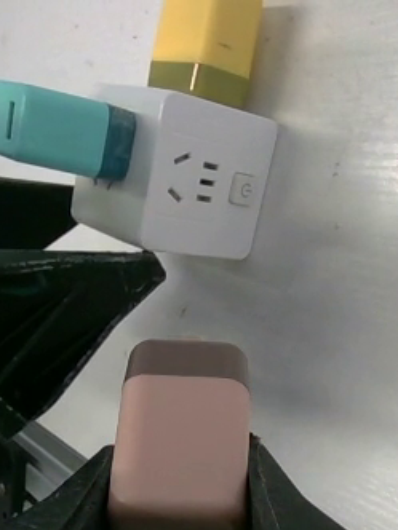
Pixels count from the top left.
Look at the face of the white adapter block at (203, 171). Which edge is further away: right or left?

Right

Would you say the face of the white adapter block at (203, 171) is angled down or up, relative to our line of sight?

Down

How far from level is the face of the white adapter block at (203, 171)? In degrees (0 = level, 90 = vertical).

88 degrees

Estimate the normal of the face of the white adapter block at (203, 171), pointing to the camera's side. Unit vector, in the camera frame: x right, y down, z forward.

x=0.57, y=0.26, z=-0.78

